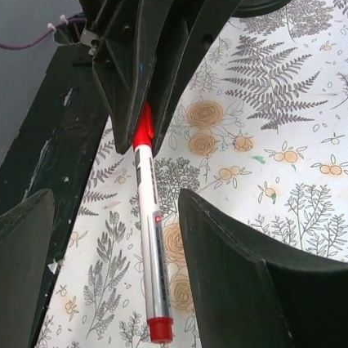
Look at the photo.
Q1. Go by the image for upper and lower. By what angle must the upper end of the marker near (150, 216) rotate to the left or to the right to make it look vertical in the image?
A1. Turn it 5 deg to the right

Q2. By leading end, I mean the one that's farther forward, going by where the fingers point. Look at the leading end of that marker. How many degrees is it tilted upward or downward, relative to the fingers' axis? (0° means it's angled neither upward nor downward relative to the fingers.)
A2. 1 deg downward

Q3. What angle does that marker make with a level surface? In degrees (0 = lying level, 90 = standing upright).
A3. 4 deg

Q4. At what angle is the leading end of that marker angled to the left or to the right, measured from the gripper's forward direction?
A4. 1 deg to the left

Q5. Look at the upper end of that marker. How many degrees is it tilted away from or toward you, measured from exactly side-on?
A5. 35 deg away from me

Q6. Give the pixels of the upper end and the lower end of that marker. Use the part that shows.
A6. (139, 103) and (161, 343)

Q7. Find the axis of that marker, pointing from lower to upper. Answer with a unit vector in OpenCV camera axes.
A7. x=-0.12, y=-0.79, z=0.60

